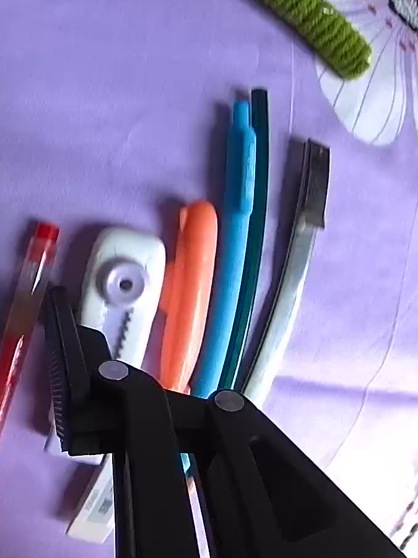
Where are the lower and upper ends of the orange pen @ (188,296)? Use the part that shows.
(170,390) and (198,200)

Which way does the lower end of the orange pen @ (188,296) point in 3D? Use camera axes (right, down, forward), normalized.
(-0.11, 0.99, 0.04)

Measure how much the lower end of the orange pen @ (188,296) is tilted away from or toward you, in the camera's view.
5 deg away

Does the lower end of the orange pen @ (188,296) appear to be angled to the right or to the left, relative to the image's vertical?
Left

